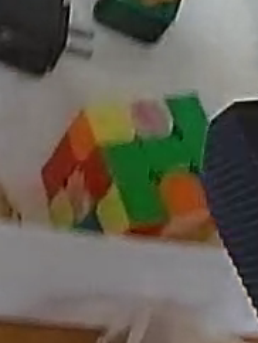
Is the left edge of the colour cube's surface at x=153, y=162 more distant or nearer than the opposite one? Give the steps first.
Normal (right, down, forward): [0.39, -0.49, -0.78]
Result: nearer
